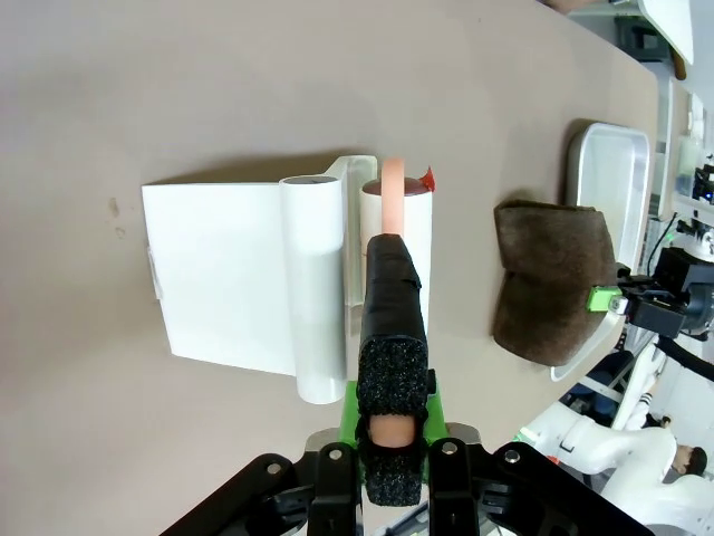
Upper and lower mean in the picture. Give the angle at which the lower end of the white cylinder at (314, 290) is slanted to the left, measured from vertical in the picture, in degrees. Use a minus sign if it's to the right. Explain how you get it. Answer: Ends: lower (322, 403); upper (309, 176)
Result: -3
